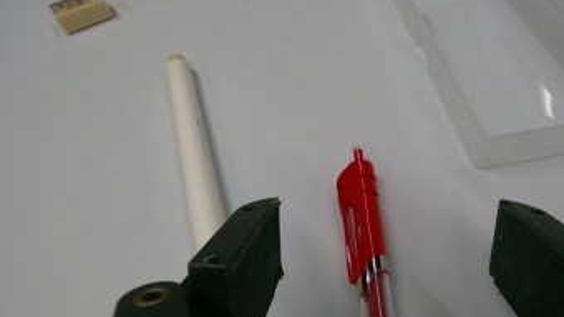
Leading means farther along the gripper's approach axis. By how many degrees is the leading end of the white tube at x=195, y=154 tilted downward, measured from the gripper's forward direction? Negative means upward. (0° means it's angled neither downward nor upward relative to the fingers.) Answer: -38
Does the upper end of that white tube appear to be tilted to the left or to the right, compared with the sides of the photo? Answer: to the left
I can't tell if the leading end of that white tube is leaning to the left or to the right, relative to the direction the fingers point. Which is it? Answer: to the left
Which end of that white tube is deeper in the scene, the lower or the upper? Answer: the upper end
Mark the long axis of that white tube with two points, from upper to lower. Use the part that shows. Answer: x=176, y=55 and x=214, y=245
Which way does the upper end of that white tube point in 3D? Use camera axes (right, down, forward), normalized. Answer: (-0.26, -0.71, 0.66)
